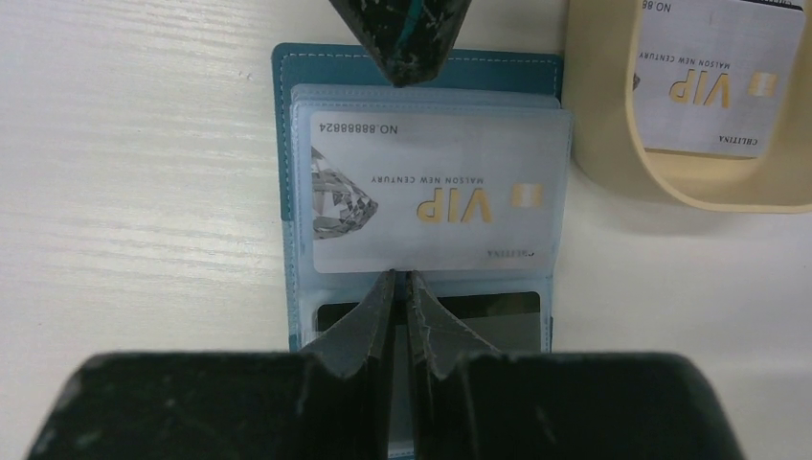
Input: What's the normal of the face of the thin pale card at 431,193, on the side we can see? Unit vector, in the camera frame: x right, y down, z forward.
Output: [0.15, 0.20, -0.97]
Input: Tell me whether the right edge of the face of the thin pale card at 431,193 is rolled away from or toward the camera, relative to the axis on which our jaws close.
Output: Away from the camera.
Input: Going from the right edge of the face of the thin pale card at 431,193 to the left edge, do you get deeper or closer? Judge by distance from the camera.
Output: Closer.
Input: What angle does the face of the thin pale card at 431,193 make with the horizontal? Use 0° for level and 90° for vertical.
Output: 4 degrees.
